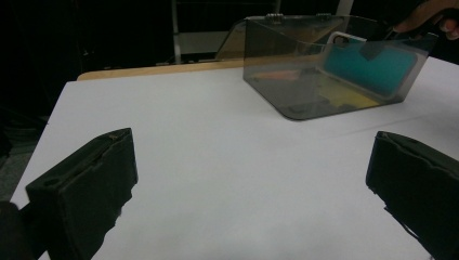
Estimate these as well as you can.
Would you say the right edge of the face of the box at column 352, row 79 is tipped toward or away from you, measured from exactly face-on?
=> Away from me.
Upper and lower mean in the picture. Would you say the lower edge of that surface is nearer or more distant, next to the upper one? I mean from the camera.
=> More distant.
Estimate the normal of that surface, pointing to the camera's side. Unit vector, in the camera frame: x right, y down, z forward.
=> [0.35, 0.55, -0.75]
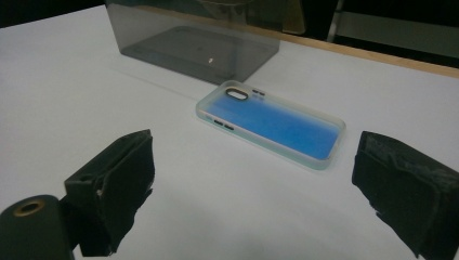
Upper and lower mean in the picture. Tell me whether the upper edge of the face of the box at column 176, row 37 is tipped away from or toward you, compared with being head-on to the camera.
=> Toward me.
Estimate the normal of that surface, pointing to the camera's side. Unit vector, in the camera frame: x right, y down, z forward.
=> [-0.51, 0.56, -0.65]
